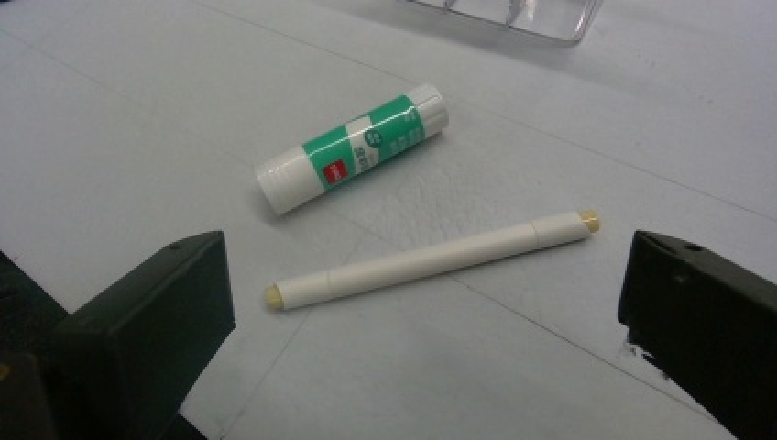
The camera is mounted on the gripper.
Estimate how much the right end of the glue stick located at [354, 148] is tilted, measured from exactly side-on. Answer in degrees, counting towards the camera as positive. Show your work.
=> Ends: right [444, 102]; left [264, 194]
Axis, left to right (right, down, forward): x=0.87, y=-0.47, z=0.11
Result: -7
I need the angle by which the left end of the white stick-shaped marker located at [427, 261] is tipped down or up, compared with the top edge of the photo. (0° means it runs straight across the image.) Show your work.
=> Ends: left [266, 301]; right [598, 219]
Result: down by 14 deg
